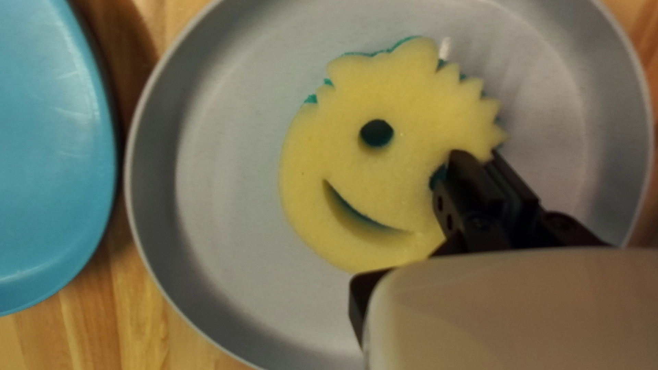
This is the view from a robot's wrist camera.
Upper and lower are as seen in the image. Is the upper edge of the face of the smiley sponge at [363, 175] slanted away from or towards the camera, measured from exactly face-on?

Towards the camera.

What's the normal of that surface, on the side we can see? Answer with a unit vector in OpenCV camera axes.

[-0.10, 0.32, -0.94]

